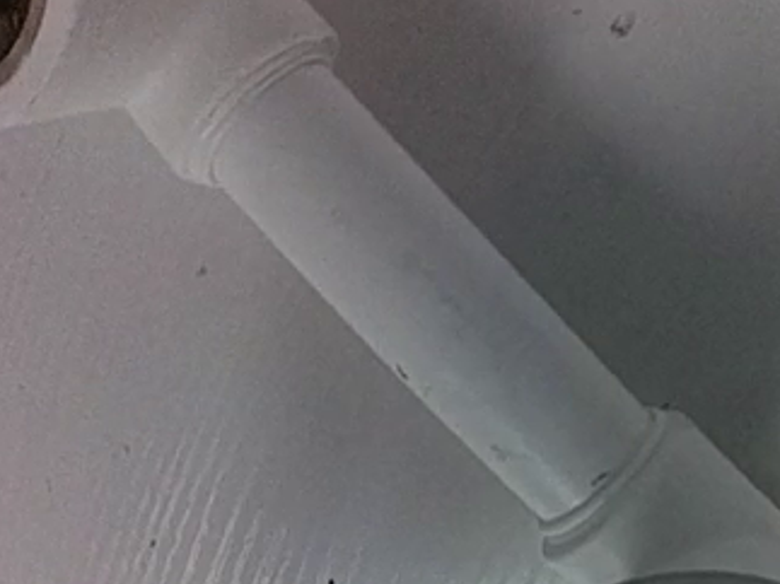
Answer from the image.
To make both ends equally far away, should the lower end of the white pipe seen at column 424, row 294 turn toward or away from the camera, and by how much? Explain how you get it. Ends: lower column 605, row 482; upper column 247, row 99
Axis, upper to lower (right, down, forward): [0.69, 0.72, -0.08]
Result: Turn it away from the camera by 3 degrees
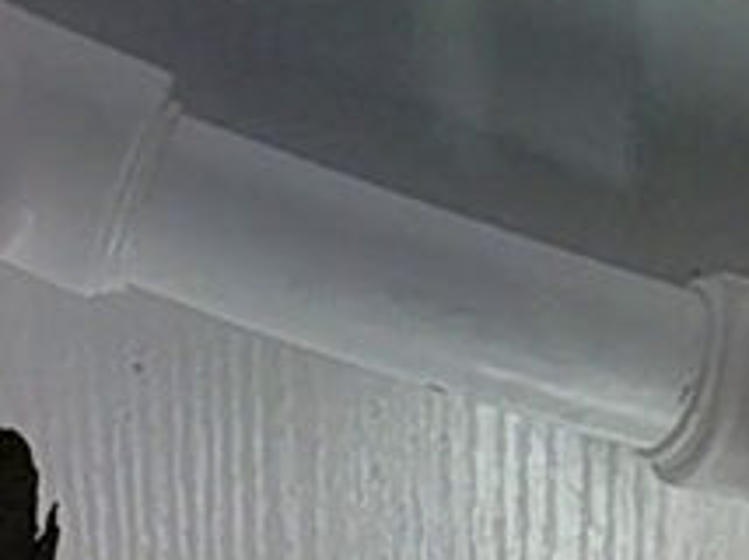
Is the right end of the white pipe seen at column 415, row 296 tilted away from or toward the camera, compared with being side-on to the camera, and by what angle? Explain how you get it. Ends: right column 695, row 390; left column 141, row 187
Axis, left to right (right, down, forward): [0.93, 0.35, 0.08]
Result: Away by 7 degrees
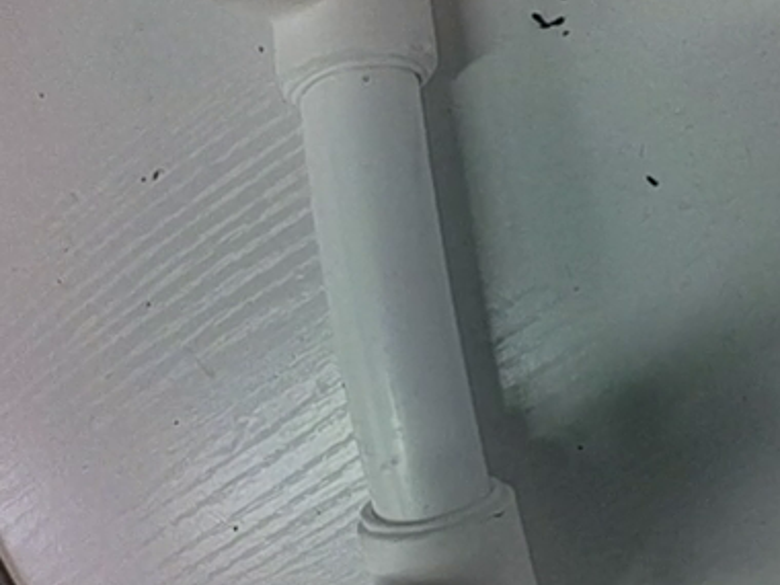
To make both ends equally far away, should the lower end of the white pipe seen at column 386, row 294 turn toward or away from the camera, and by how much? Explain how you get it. Ends: lower column 439, row 516; upper column 349, row 68
Axis, upper to lower (right, down, forward): [0.20, 0.98, -0.05]
Result: Turn it away from the camera by 3 degrees
